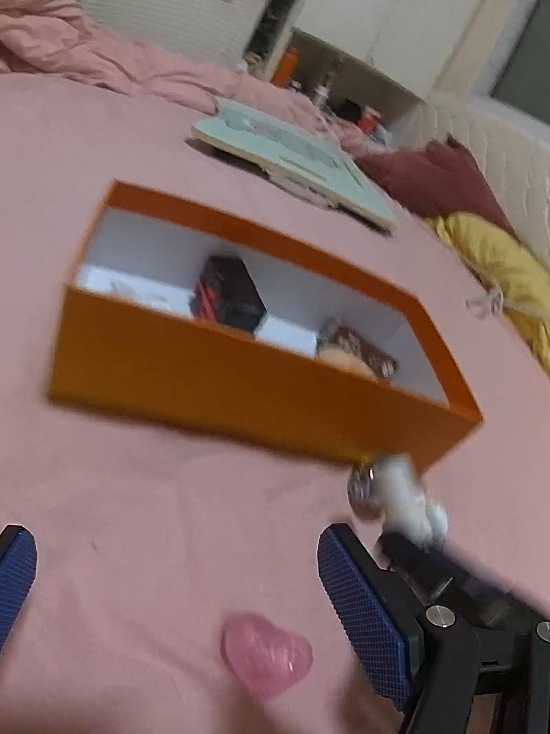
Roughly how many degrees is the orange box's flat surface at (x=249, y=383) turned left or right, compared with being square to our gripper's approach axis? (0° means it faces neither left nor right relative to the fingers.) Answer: 1 degree left
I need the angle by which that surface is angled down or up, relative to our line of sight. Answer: 46 degrees down
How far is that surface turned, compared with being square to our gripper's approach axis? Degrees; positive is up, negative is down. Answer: -35
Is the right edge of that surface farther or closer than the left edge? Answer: farther
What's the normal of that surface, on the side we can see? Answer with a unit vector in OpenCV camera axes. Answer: x=0.14, y=0.69, z=-0.71
